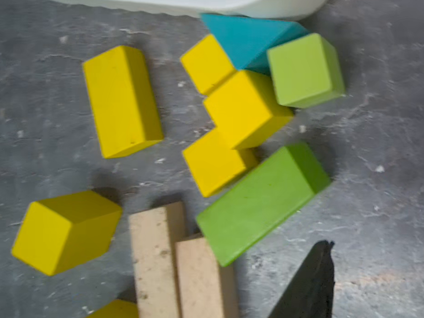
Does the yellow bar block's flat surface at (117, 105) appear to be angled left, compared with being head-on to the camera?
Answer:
Yes.
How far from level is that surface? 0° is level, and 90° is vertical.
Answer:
1°.
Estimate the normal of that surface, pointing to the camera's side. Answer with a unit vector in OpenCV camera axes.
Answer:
x=-0.60, y=0.06, z=-0.80
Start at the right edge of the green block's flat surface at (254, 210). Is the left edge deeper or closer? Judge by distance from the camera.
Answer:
Deeper.
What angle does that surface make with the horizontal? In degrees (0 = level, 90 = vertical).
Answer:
1°.
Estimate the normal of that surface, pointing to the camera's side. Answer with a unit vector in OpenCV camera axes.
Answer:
x=-0.60, y=0.05, z=-0.80
